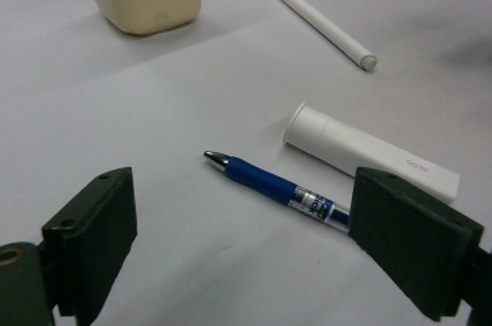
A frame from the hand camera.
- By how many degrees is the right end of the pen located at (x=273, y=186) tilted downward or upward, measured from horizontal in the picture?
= 26° down
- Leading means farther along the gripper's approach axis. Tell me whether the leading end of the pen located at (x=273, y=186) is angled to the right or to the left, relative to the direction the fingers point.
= Left
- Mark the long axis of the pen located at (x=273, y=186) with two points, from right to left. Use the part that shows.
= (x=350, y=223) and (x=204, y=153)
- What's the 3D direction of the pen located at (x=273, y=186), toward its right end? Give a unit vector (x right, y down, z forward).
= [0.89, 0.42, -0.20]
